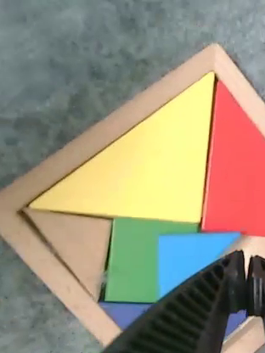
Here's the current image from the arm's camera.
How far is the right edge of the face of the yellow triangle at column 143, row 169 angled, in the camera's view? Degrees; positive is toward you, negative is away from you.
6
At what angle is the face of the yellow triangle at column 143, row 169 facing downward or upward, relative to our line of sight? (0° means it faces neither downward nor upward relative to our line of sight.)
6 deg up
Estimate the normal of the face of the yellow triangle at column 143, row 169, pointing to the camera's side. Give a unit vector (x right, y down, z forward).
x=-0.13, y=-0.08, z=-0.99
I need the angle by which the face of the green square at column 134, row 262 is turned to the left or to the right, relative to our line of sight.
6 deg left
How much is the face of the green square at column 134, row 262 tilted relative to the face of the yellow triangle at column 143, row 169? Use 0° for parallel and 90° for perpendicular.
0 deg
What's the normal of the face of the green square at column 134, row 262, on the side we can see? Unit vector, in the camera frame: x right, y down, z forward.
x=-0.12, y=-0.08, z=-0.99
